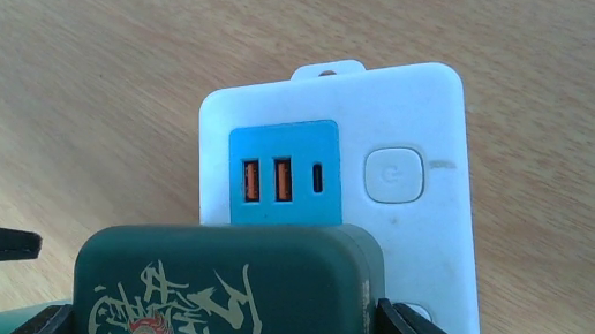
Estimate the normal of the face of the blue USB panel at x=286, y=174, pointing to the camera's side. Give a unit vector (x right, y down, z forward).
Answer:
x=-0.24, y=-0.07, z=-0.97
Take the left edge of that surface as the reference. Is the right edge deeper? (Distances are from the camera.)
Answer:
Nope
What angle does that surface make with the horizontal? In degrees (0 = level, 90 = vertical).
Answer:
2°
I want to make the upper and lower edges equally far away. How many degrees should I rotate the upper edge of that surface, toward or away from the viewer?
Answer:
Turn it 3° toward the viewer
